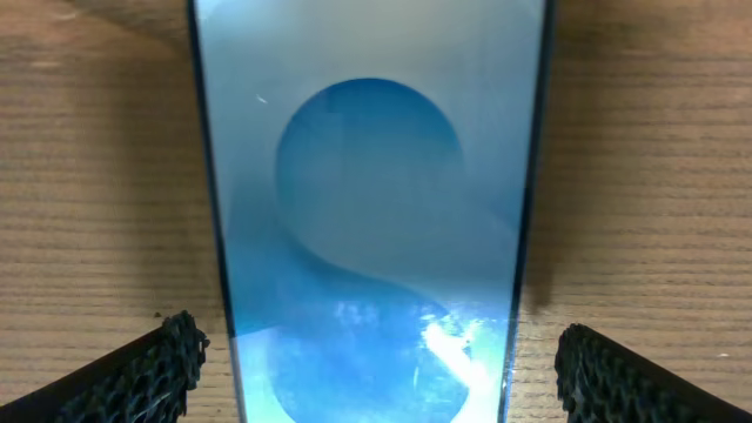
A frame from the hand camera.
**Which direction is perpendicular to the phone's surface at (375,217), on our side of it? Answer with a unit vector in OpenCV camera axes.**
(0.01, 0.26, -0.97)

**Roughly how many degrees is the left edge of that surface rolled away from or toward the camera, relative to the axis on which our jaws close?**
1° toward the camera.

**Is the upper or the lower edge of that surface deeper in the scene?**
The lower edge.

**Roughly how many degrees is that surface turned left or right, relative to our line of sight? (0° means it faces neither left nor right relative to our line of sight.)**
1° right.

